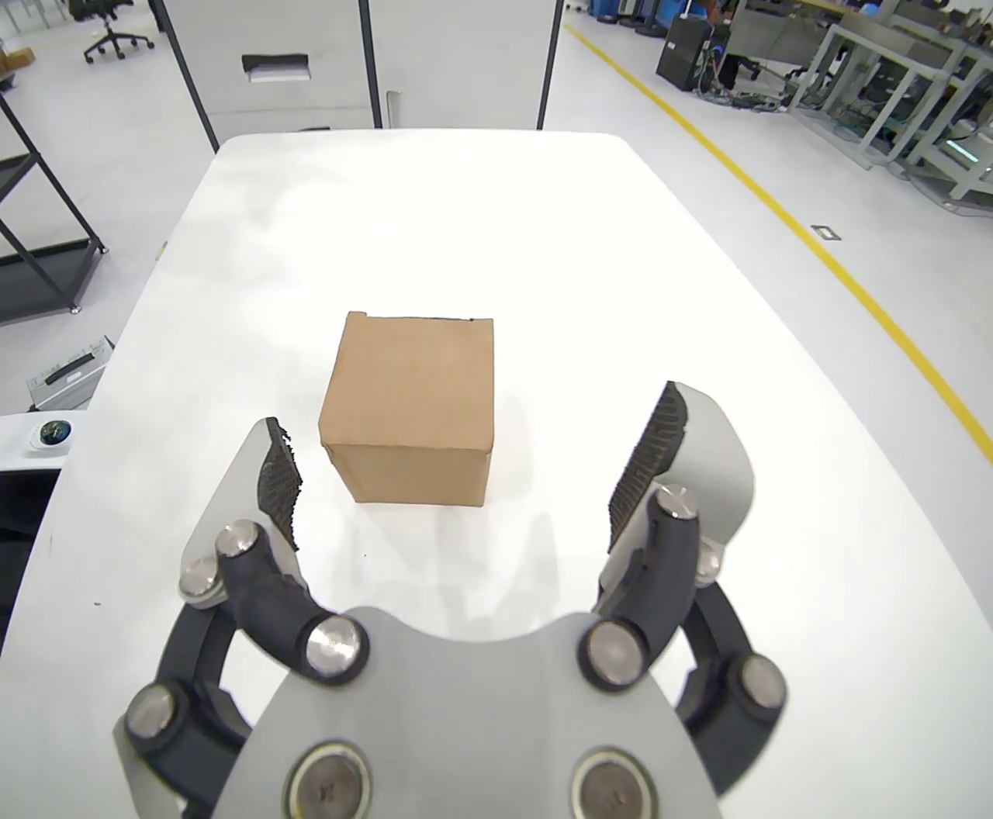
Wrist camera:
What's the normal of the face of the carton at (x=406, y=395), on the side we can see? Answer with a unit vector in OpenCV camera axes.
(0.10, -0.47, -0.87)
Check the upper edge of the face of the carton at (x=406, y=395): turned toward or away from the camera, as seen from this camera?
away from the camera
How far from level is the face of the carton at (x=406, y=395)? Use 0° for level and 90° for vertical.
4°
